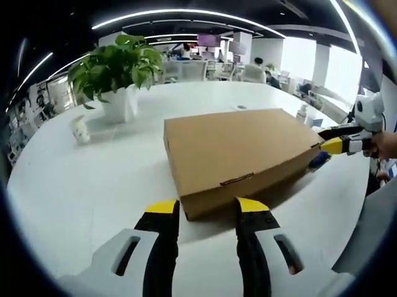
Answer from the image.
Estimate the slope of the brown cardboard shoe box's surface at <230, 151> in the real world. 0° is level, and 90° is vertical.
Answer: 2 degrees.
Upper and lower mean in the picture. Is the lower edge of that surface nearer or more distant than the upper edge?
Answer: Nearer.
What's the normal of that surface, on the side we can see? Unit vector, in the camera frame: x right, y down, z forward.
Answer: x=0.01, y=-0.75, z=-0.66
